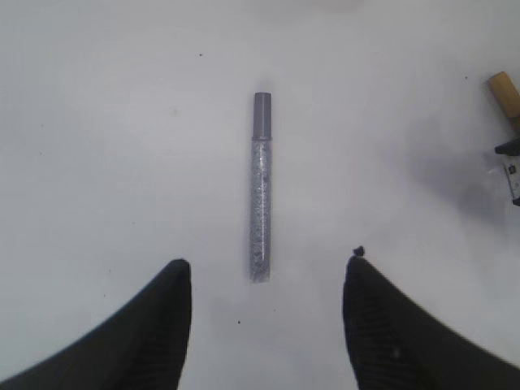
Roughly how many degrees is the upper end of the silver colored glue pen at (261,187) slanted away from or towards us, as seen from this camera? 2 deg towards us
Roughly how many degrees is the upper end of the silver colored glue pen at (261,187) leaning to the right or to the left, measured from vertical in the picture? 1 deg to the right
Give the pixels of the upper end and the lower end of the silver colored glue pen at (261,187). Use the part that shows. (263,92) and (259,282)
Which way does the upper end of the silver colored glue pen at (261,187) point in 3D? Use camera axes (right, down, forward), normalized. x=0.02, y=-1.00, z=-0.05
